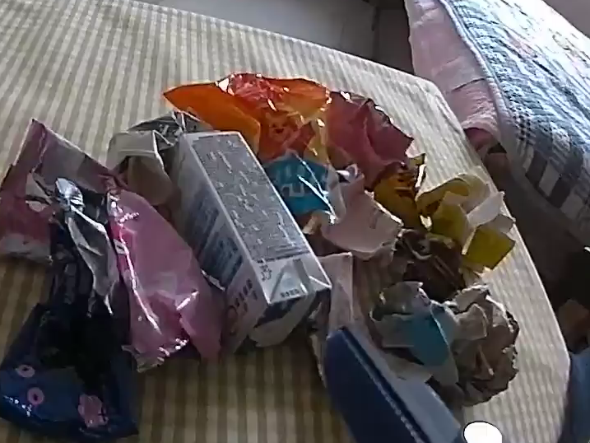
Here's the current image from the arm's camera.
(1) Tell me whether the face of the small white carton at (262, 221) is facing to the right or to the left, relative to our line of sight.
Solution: right
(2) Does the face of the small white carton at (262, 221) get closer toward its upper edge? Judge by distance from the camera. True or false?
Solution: false
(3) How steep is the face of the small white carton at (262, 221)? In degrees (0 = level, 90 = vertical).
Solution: 2°
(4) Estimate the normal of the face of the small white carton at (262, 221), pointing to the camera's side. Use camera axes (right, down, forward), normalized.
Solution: [0.38, -0.64, -0.67]
